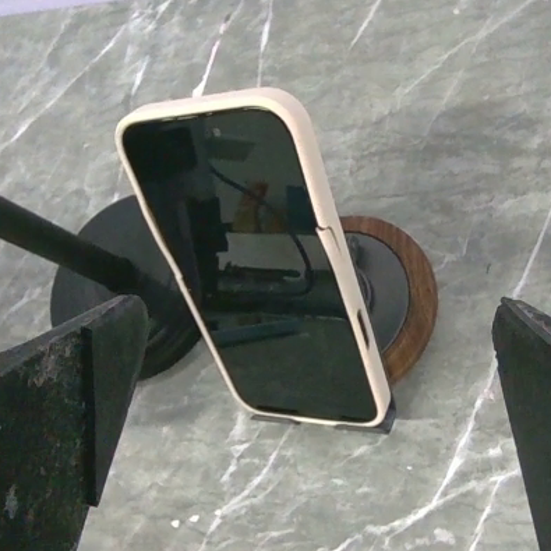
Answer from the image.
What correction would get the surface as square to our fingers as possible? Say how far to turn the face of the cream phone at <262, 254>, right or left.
Turn it right by 19 degrees.
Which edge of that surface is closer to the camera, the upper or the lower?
The upper edge.
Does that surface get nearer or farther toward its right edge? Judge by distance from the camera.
Nearer.
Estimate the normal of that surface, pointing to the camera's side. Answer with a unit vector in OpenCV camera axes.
x=-0.40, y=0.59, z=-0.70
